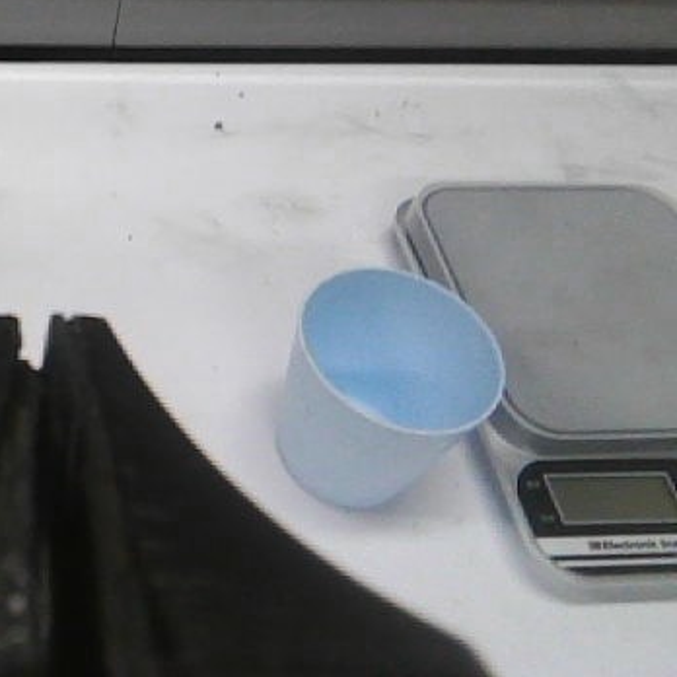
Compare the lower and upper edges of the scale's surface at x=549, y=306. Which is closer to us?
Lower
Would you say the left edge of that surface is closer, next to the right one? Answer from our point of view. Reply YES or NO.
YES
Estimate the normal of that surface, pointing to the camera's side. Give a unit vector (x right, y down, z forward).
x=0.27, y=-0.56, z=-0.78
